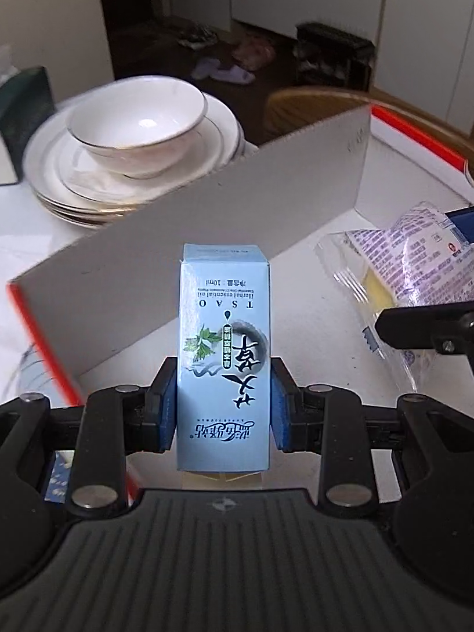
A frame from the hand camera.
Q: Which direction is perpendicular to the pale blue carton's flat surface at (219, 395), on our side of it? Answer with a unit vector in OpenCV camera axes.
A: (0.10, -0.02, -1.00)
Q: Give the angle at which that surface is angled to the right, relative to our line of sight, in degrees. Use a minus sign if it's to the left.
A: 3
